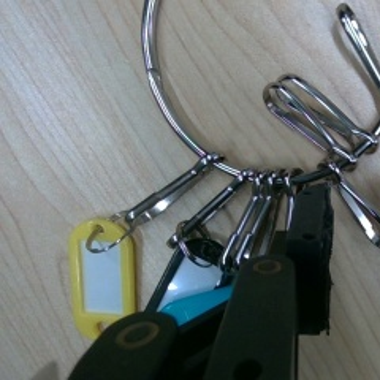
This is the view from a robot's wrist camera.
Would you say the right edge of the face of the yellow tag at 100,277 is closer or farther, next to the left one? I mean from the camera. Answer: closer
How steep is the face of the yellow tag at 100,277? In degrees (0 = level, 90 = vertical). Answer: 0°
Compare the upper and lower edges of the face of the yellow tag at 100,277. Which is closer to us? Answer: upper
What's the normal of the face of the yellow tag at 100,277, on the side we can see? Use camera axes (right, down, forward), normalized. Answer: (-0.34, 0.17, -0.92)
